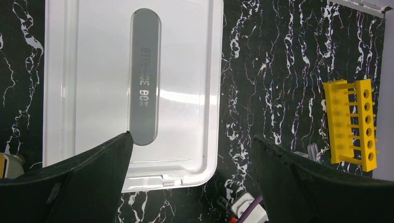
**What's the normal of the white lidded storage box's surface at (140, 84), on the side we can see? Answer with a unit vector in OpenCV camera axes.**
x=0.36, y=0.03, z=-0.93

